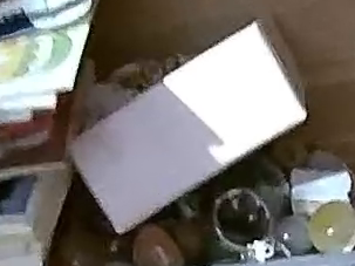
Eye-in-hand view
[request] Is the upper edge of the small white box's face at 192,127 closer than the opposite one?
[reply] yes
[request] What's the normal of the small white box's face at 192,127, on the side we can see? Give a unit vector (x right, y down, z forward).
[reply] x=-0.15, y=0.24, z=-0.96
